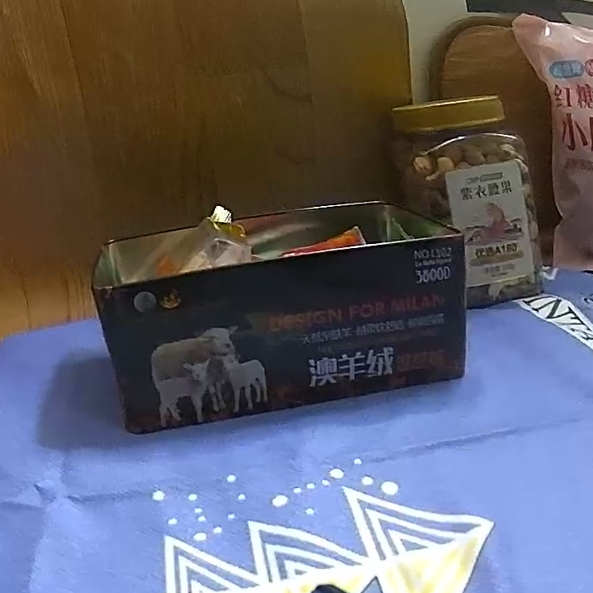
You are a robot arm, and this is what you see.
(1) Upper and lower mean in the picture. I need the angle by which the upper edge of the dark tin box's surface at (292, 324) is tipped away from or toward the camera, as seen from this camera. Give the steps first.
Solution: Normal (right, down, forward): (0.26, 0.28, -0.92)
Result: 20 deg toward
